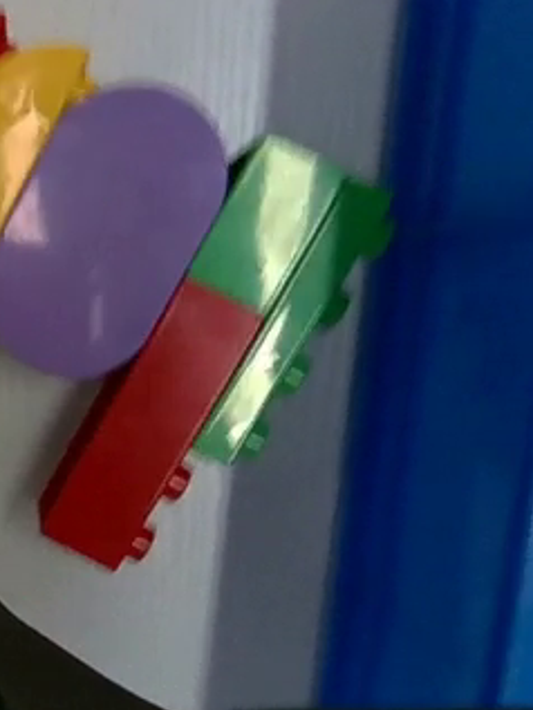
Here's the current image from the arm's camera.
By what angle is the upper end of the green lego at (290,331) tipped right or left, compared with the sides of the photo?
right by 31 degrees
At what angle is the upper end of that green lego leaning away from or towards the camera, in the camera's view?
away from the camera by 7 degrees
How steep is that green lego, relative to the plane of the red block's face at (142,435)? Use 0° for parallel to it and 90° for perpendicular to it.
2 degrees
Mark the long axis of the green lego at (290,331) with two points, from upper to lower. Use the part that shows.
(376,189) and (213,460)
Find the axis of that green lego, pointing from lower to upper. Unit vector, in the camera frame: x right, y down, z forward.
[0.47, -0.88, 0.09]
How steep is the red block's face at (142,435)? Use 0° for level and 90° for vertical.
2 degrees
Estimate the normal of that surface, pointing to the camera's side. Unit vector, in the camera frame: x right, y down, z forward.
[0.22, 0.05, -0.98]
